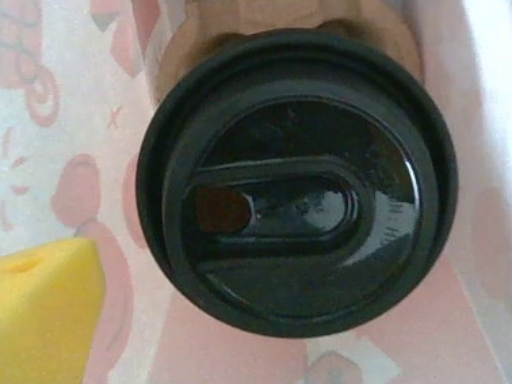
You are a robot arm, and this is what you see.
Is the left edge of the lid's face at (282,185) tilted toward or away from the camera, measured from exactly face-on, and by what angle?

Away by 2°

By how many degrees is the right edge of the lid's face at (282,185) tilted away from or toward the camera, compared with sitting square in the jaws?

Away by 2°

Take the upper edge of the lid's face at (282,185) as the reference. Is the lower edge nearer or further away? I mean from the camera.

Further away

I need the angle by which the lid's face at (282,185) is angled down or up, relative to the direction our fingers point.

Up by 14°

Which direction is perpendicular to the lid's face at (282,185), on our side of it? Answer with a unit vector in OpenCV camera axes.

(-0.07, 0.43, -0.90)

